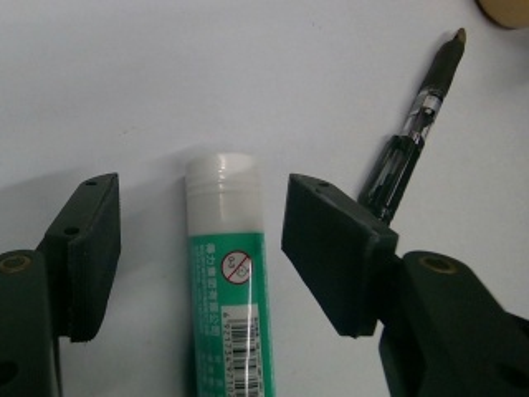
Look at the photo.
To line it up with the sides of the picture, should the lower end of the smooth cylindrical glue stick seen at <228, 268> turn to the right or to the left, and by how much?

Turn it 2° left.

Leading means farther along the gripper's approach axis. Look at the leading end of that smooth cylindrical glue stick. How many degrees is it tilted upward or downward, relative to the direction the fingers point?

64° up.

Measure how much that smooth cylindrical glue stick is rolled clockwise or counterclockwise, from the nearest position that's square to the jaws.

2° CCW.

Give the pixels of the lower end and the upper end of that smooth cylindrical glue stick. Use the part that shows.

<233, 396> and <223, 154>

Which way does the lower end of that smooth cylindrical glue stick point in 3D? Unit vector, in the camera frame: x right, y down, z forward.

[0.06, 0.99, -0.13]

